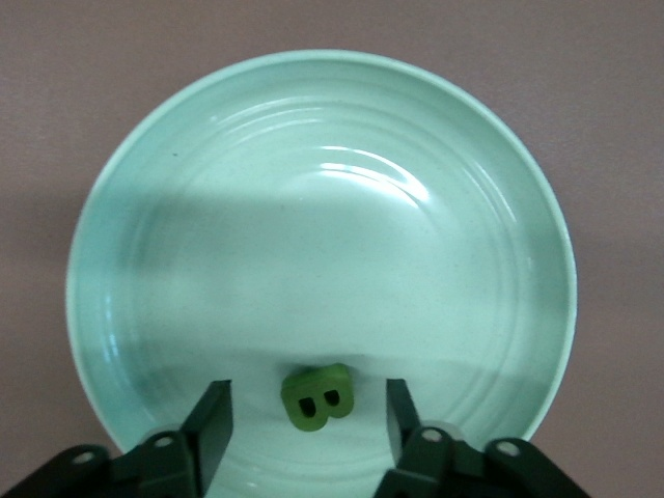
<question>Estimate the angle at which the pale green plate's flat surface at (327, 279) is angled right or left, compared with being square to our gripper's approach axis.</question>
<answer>1° right</answer>
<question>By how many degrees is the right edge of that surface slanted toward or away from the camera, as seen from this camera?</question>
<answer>0°</answer>
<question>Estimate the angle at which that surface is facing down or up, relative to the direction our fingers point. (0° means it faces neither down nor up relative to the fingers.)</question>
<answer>3° down</answer>
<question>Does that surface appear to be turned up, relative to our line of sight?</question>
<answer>no</answer>
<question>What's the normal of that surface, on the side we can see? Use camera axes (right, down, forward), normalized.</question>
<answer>[0.01, 0.16, -0.99]</answer>
